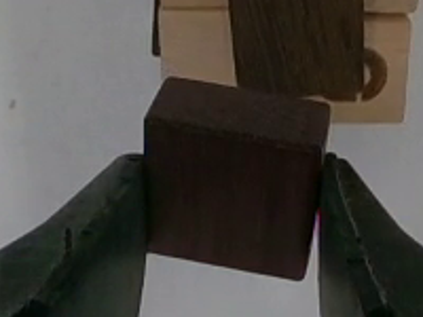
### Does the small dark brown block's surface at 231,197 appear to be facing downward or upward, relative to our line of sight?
Downward.

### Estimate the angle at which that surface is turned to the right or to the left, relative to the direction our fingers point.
10 deg to the left.

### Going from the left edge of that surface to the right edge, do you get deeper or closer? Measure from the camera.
Closer.

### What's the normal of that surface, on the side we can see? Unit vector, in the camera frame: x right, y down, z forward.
x=-0.23, y=0.58, z=-0.78

